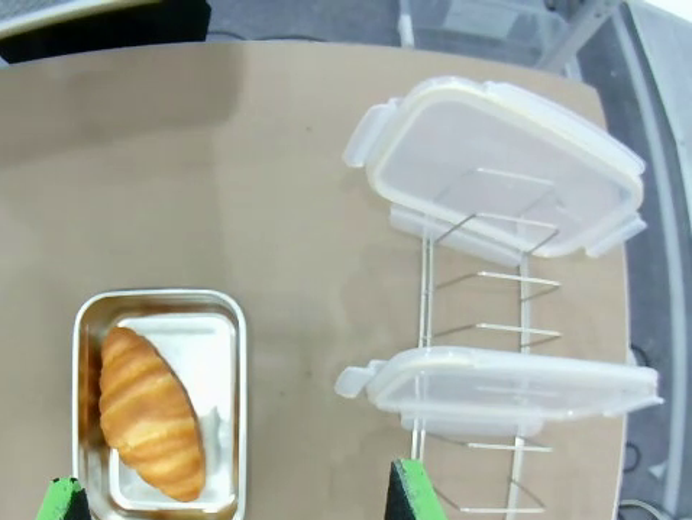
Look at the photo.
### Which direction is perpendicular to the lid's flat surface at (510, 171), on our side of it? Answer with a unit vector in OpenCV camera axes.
(-0.16, 0.90, -0.40)

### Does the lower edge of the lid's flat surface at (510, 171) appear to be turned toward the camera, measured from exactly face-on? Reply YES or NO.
NO

